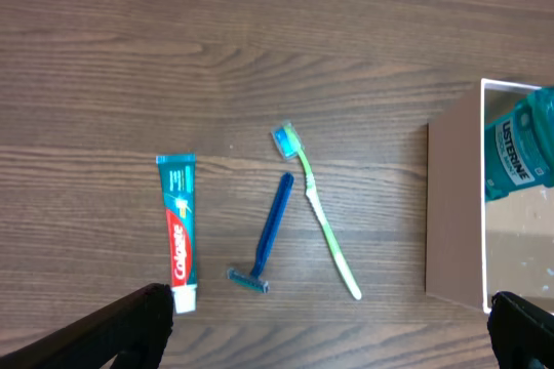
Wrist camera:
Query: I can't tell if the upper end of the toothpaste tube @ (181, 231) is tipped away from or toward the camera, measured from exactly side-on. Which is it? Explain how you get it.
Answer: Ends: upper (175, 154); lower (187, 311)
Axis, lower to upper (right, down, forward): (-0.15, -0.95, 0.28)
Result: away
